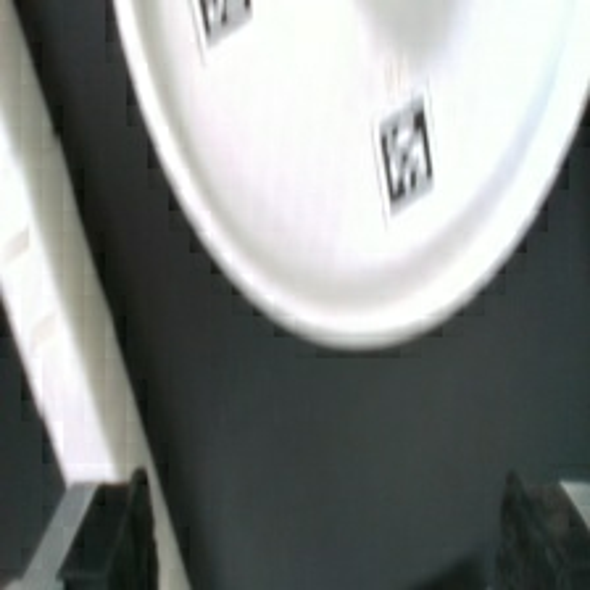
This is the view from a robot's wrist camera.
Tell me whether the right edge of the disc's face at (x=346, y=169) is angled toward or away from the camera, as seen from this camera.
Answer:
Away from the camera.
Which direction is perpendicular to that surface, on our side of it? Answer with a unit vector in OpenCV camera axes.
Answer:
x=0.07, y=0.30, z=-0.95
